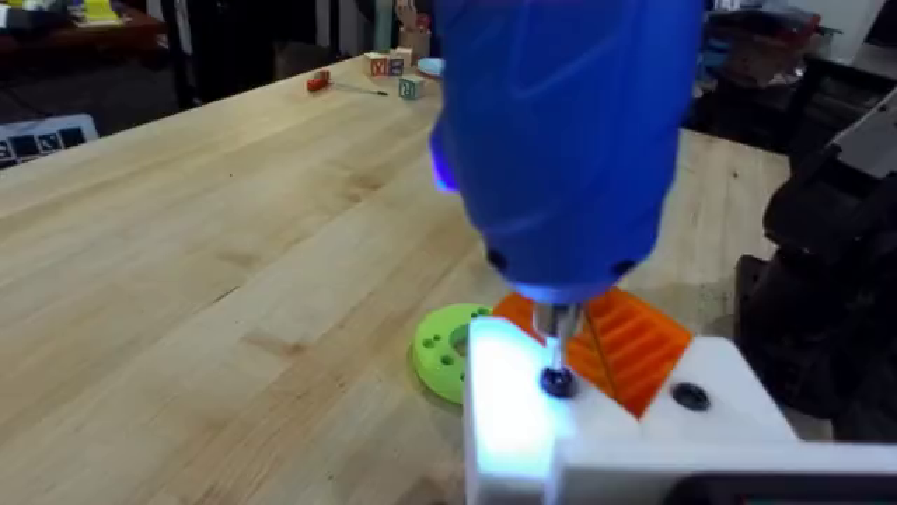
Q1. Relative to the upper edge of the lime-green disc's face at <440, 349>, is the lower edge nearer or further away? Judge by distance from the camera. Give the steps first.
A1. Normal (right, down, forward): (0.11, -0.80, -0.59)
Result: nearer

